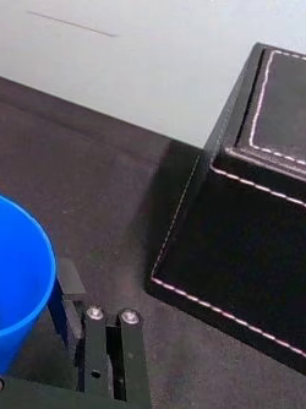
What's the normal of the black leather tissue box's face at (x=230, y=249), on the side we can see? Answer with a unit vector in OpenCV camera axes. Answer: (-0.24, 0.58, -0.78)
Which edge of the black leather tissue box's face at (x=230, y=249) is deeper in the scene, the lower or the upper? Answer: lower
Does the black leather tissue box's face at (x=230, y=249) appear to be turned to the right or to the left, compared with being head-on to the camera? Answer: left
